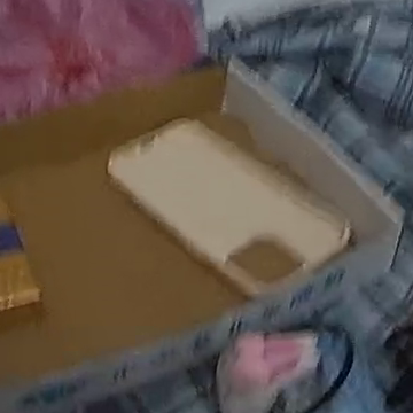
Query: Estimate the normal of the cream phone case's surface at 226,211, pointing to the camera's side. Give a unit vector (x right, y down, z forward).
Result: x=-0.01, y=-0.71, z=-0.71
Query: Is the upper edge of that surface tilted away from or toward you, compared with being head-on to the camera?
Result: Away from me.
